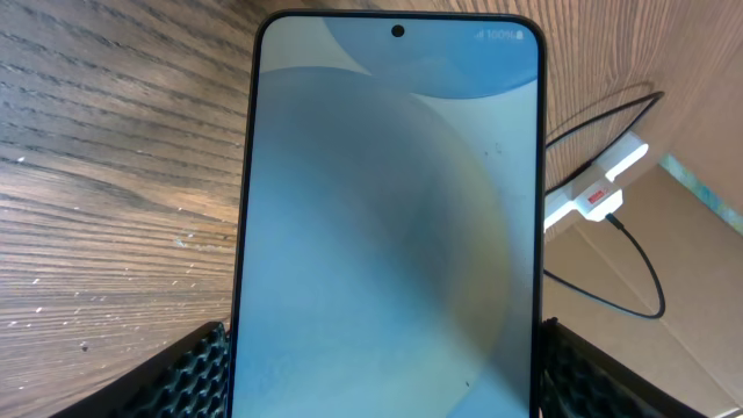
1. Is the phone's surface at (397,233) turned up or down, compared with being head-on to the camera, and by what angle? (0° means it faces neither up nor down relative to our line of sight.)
7 deg down
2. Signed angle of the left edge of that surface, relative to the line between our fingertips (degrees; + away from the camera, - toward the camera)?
2
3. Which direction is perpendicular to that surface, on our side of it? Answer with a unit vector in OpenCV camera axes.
[-0.04, 0.05, -1.00]
